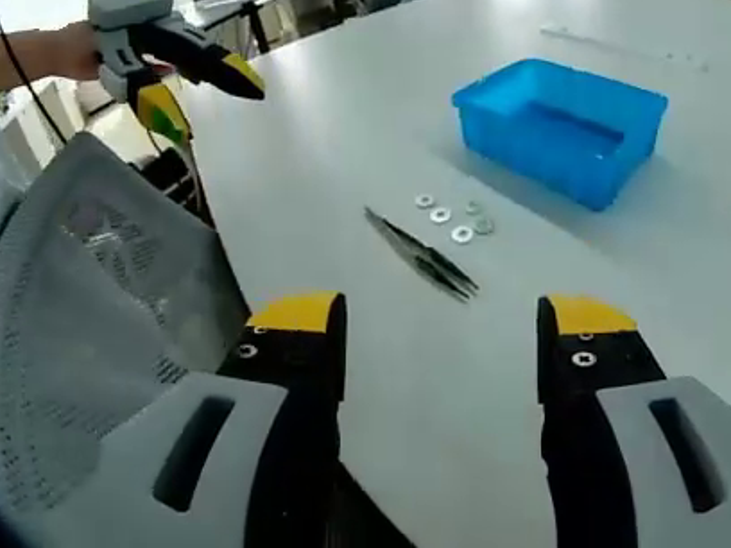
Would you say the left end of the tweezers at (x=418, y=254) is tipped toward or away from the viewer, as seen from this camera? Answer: Away from the viewer.
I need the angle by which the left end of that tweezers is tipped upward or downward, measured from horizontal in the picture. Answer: 38° upward.
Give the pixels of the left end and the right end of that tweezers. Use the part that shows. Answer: (x=363, y=210) and (x=474, y=296)
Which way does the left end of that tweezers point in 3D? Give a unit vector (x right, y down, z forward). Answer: (-0.54, -0.55, 0.63)
